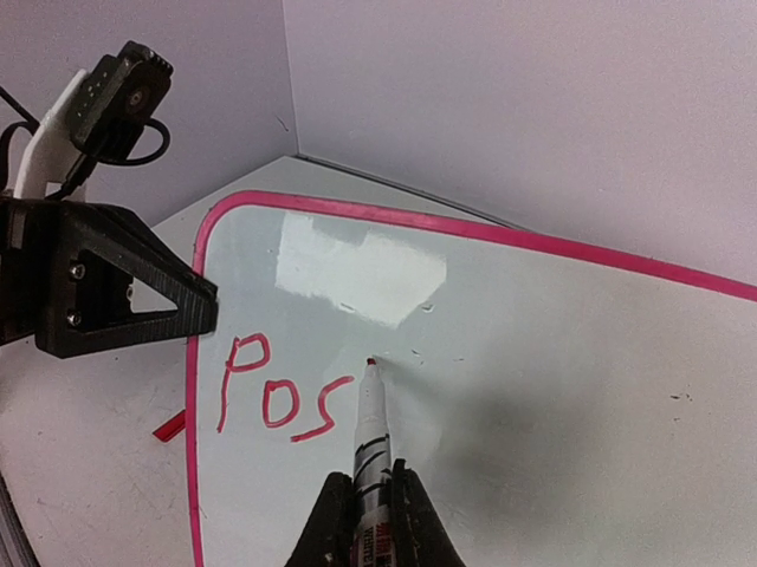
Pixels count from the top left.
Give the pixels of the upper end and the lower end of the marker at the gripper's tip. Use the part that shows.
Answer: [371, 358] and [373, 566]
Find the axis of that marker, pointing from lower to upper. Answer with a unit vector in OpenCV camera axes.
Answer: (-0.02, -0.34, 0.94)
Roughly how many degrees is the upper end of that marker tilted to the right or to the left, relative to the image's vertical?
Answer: 1° left
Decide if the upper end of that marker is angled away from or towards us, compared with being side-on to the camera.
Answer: away
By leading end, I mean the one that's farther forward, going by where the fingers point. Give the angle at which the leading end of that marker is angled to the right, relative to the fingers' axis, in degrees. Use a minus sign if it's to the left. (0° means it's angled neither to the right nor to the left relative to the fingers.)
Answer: 0
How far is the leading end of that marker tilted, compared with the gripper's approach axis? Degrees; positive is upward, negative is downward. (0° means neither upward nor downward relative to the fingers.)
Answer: -6
